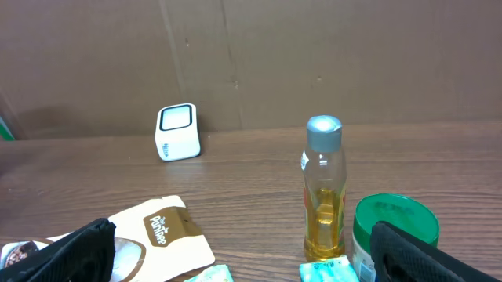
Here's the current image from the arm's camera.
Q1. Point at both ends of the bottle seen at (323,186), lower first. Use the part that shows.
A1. (324,263) and (322,115)

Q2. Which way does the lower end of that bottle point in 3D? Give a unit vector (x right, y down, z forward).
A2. [0.12, 0.93, 0.36]

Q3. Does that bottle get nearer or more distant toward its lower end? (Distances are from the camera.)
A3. more distant

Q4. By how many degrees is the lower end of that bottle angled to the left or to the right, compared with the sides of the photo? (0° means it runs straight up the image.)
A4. to the right by 1 degree

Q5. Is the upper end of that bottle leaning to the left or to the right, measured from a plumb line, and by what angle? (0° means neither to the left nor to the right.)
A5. 0 degrees

